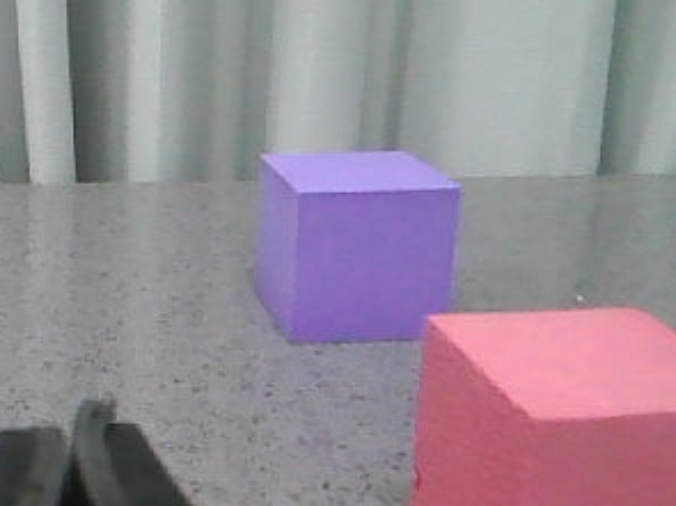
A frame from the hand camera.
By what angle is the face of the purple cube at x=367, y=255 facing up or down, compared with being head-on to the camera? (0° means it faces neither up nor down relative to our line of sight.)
Down by 19°
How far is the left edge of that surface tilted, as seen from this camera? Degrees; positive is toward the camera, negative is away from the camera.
19
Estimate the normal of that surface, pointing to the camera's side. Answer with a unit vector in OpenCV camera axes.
x=0.28, y=0.30, z=-0.91
